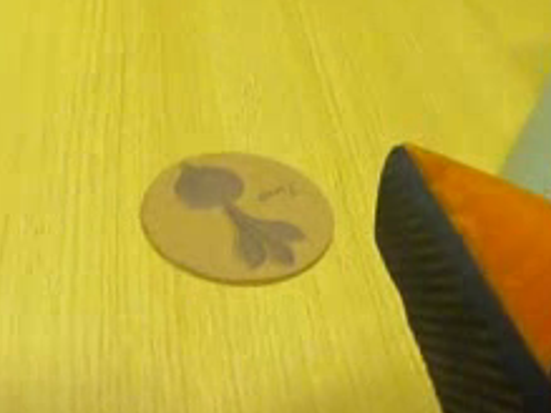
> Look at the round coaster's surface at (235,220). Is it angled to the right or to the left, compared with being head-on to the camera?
to the right
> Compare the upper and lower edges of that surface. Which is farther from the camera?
the upper edge
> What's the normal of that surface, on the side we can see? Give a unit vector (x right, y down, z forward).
[0.15, -0.59, -0.79]
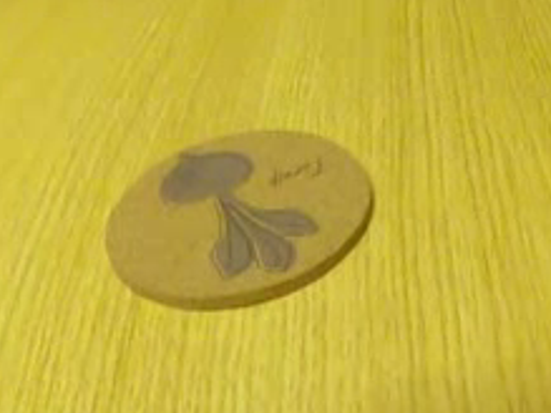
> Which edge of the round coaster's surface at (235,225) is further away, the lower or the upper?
the upper edge
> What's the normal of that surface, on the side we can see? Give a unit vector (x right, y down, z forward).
[-0.21, -0.75, -0.63]
